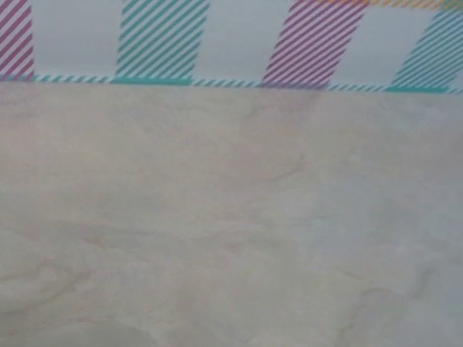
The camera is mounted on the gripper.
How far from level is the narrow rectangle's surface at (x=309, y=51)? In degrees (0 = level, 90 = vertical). 88°.
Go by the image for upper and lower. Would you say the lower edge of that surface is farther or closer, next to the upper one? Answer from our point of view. Farther.
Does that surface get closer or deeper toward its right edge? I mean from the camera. Deeper.
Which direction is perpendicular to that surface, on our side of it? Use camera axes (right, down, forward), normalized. [0.34, 0.64, -0.69]
